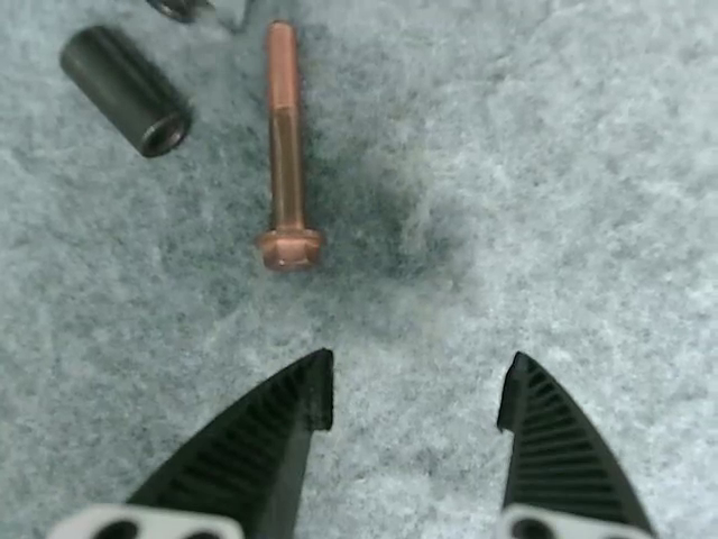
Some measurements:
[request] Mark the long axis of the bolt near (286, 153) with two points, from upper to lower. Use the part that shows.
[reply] (281, 21) and (291, 270)
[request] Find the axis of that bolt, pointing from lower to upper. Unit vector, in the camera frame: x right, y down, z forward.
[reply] x=-0.06, y=-0.99, z=0.12
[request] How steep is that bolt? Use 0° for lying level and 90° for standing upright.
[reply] 5°
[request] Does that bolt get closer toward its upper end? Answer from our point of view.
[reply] nope
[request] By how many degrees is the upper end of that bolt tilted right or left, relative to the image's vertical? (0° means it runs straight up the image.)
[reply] 2° left
